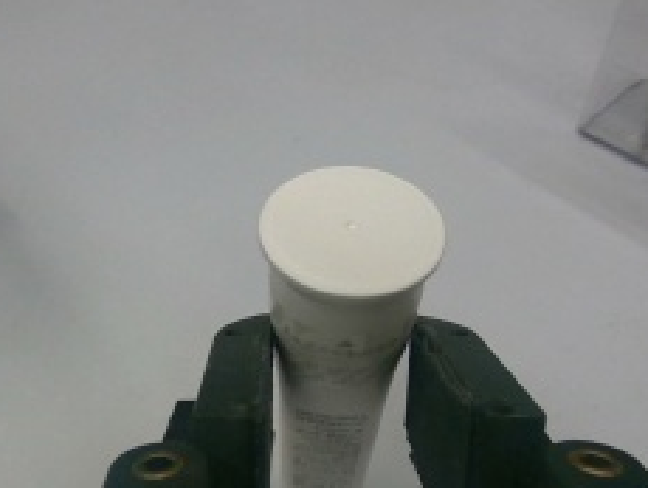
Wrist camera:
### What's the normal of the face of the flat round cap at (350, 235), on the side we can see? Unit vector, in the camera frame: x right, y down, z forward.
[0.03, -0.65, -0.76]

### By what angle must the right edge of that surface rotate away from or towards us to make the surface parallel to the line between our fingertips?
Turn it away from us by 1 degree

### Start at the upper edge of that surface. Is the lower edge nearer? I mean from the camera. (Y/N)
Y

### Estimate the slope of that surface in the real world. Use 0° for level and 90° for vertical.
4 degrees

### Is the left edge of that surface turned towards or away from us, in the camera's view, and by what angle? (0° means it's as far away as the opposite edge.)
Towards by 5 degrees

